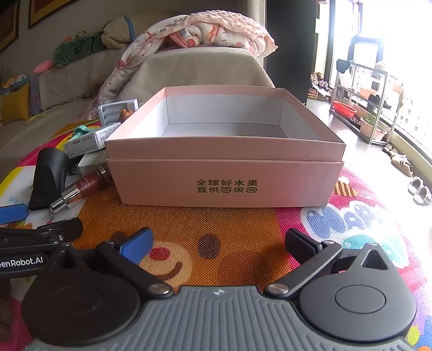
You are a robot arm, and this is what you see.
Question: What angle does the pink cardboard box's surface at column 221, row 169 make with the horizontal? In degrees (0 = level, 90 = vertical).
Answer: 84 degrees.

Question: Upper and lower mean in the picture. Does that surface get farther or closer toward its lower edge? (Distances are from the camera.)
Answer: Farther.

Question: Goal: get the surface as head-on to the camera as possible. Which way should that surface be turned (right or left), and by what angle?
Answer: Turn it right by 1 degree.

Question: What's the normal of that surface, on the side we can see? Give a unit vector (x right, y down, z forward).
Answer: [-0.04, 0.52, -0.85]

